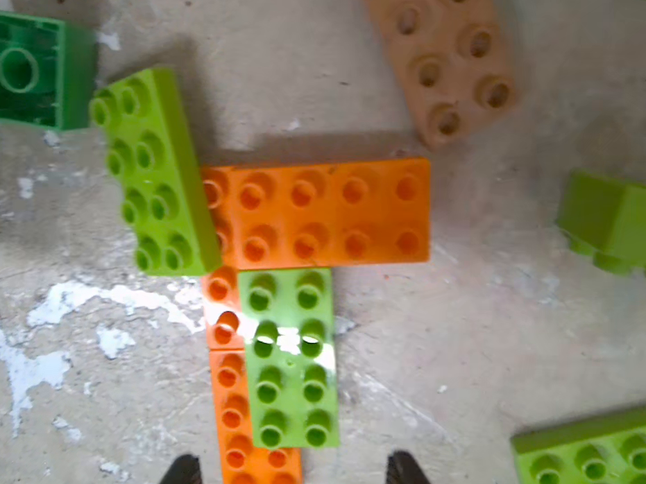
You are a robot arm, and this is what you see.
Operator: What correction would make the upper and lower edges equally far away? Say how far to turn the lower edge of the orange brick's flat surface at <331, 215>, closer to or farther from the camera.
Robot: turn it 11° closer to the camera
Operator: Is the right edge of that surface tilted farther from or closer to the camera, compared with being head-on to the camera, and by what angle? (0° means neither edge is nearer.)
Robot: 1° closer
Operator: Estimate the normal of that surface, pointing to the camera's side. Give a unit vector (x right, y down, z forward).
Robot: x=-0.03, y=0.24, z=-0.97
